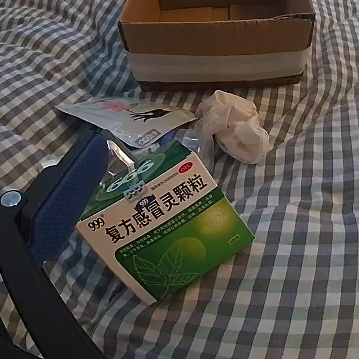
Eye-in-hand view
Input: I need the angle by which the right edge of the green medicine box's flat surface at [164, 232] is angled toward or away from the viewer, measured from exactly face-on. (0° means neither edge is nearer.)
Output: Away from the viewer by 4 deg.
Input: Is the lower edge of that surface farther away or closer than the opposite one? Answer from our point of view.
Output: Farther away.
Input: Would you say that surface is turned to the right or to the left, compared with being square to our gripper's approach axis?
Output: To the right.
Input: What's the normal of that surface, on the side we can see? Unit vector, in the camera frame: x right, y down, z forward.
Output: (0.11, 0.27, -0.96)
